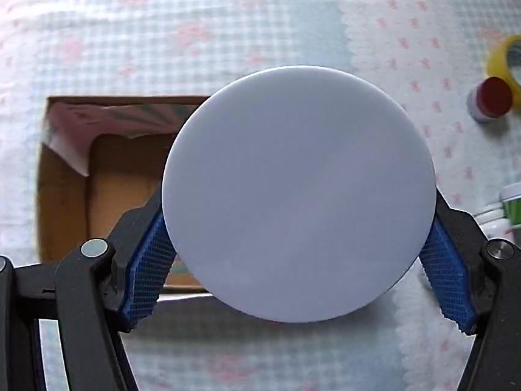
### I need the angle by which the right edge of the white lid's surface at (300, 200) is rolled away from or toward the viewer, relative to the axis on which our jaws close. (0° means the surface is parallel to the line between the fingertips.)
2 degrees away

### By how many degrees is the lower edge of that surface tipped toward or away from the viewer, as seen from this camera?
7 degrees away

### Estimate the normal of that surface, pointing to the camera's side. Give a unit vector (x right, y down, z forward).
x=-0.06, y=0.11, z=-0.99

